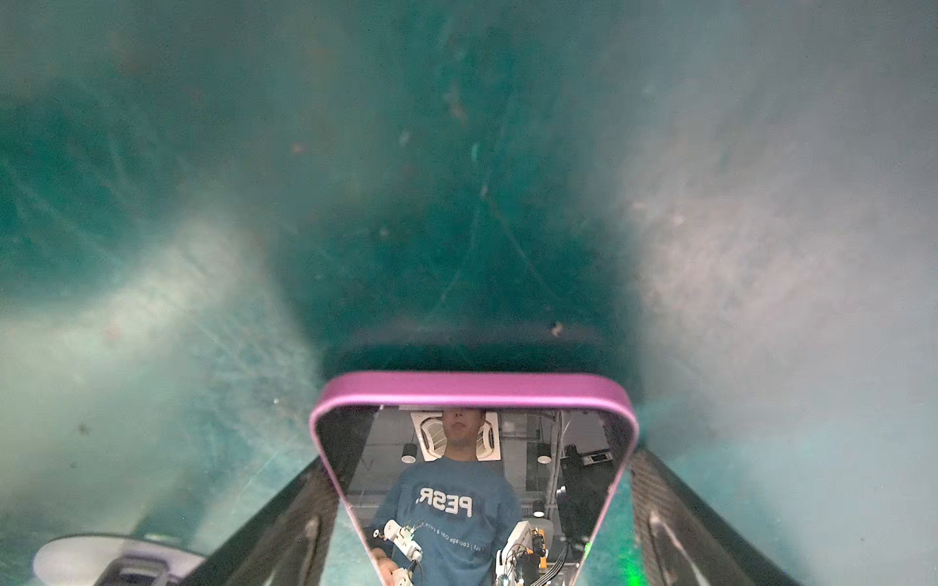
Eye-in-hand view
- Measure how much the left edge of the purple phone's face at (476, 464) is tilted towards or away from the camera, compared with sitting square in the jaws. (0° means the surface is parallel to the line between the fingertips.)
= Away by 2°
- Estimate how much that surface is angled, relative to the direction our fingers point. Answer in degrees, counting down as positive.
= 4
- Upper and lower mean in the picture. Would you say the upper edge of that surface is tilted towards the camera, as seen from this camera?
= Yes
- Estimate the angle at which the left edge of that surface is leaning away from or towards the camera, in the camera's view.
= Away by 5°
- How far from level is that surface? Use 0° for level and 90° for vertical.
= 2°
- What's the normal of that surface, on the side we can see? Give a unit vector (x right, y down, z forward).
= x=-0.06, y=0.54, z=-0.84
